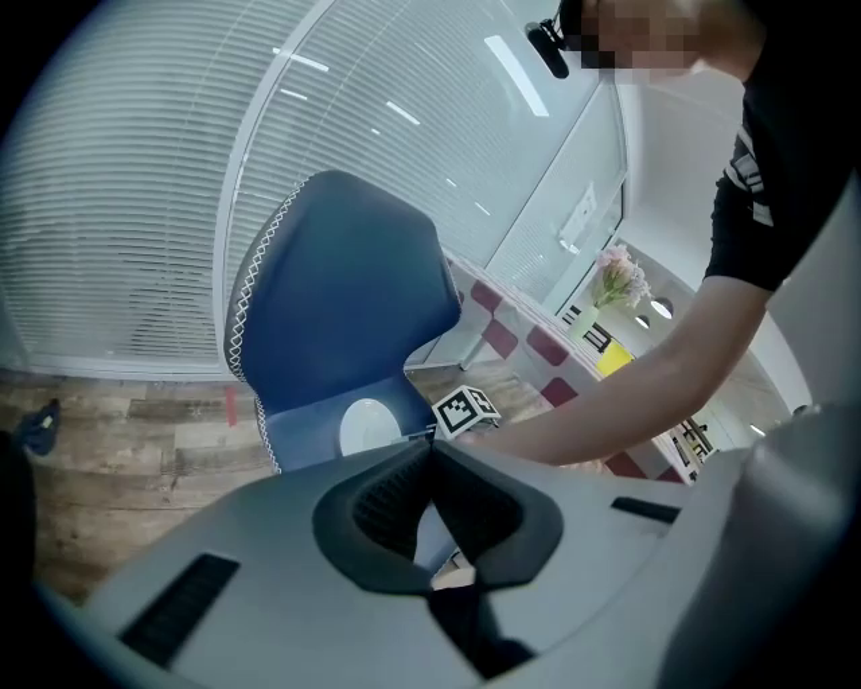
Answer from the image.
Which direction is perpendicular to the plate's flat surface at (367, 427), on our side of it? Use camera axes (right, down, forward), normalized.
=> (0.53, -0.69, -0.48)
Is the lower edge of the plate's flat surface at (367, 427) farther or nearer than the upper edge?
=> nearer
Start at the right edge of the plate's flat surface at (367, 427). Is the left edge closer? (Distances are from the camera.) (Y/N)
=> Y
